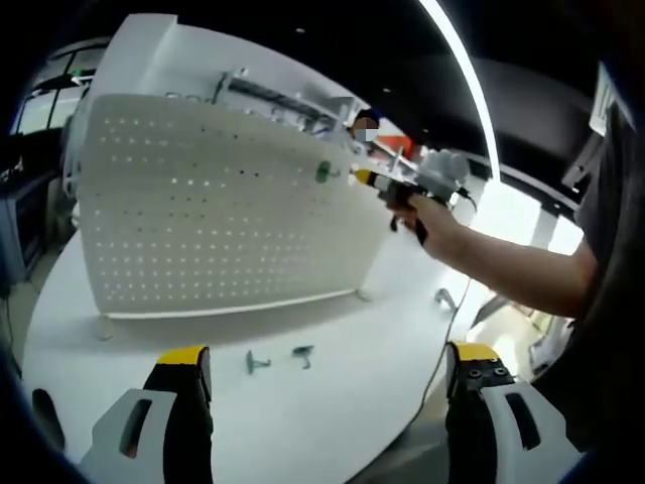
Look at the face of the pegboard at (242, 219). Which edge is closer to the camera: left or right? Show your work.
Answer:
Normal (right, down, forward): [0.58, 0.44, -0.69]
Result: Left.
